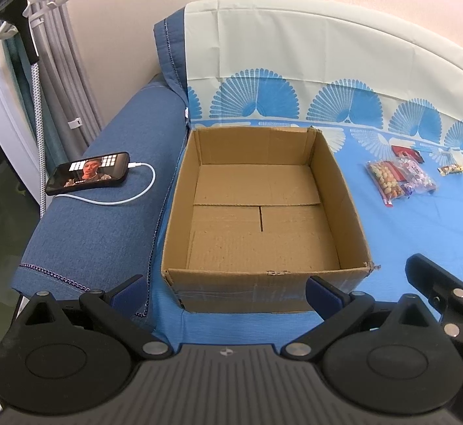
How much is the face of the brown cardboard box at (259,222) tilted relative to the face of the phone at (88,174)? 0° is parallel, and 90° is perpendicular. 4°
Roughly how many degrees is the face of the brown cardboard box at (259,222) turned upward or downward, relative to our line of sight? Up by 38°
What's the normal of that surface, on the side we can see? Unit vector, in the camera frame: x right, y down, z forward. (-0.04, -0.64, -0.76)
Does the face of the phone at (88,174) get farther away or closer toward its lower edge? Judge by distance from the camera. Closer
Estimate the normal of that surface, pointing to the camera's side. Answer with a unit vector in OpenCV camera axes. (0.04, -0.63, -0.77)
